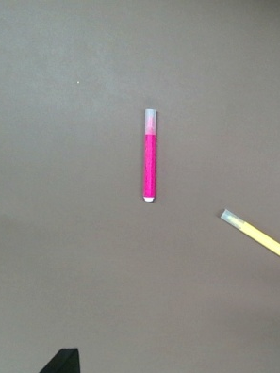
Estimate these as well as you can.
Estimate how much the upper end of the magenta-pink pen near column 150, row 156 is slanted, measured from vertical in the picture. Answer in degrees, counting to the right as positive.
1

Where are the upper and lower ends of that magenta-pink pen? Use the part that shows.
column 151, row 109 and column 149, row 201

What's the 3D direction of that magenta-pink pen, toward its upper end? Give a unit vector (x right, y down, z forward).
(0.02, -1.00, -0.06)

